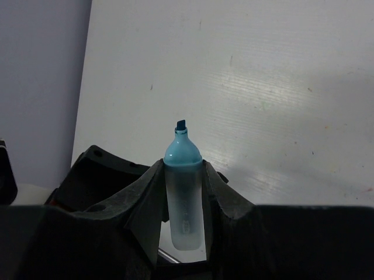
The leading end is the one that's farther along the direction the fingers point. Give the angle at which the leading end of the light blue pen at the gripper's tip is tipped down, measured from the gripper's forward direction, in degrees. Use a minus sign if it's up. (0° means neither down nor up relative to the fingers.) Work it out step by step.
Ends: upper (180,120); lower (187,250)
Axis, lower to upper (right, down, forward): (-0.04, -0.92, -0.40)
Fingers: (0.02, -0.77, 0.64)
Result: -63

